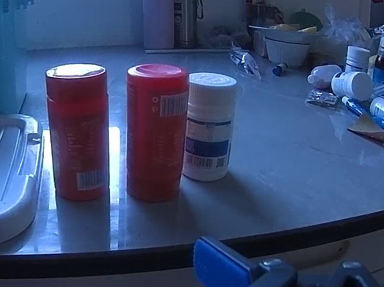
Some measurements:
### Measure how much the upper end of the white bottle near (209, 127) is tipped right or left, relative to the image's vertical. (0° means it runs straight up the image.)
Right by 5°

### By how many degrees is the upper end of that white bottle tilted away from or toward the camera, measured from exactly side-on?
Toward by 21°

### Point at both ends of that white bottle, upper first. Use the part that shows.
(213, 73) and (203, 182)

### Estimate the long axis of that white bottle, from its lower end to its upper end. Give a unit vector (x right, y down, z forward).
[0.08, -0.92, -0.39]

